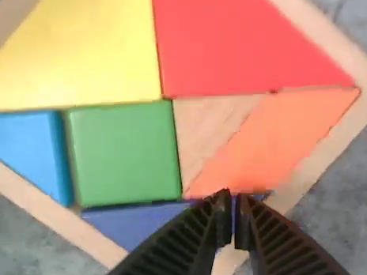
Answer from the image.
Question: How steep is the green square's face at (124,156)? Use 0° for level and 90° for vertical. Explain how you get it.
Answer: Normal (right, down, forward): [-0.10, 0.13, -0.99]
Up: [-0.10, 0.13, -0.99]
Result: 0 degrees

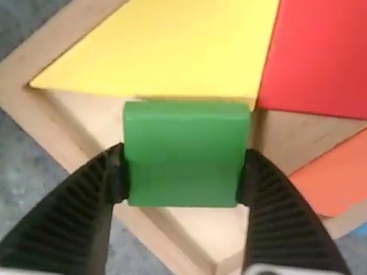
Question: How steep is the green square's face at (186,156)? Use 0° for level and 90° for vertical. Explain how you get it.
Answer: Normal (right, down, forward): [0.04, 0.53, -0.85]
Up: [0.02, 0.47, -0.88]
Result: 4 degrees

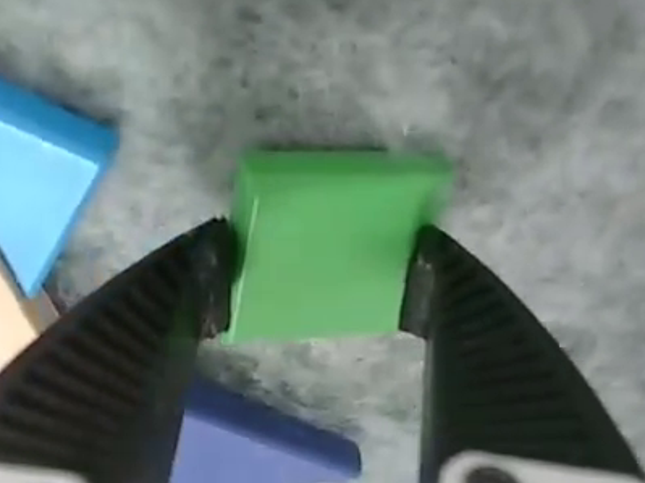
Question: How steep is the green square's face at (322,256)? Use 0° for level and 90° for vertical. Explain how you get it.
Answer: Normal (right, down, forward): [0.21, 0.64, -0.74]
Up: [0.03, 0.63, -0.78]
Result: 11 degrees

